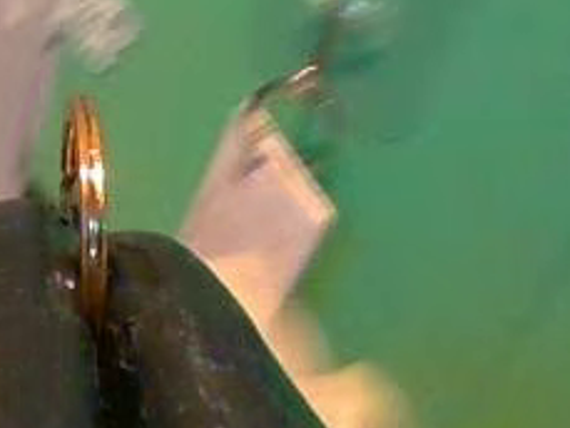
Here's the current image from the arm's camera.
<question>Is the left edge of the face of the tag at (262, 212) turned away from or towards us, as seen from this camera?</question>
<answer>Away from us</answer>
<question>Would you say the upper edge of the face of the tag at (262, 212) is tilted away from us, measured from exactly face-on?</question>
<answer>Nope</answer>
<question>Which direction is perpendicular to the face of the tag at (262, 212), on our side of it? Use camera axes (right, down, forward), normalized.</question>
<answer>[-0.57, 0.21, -0.79]</answer>
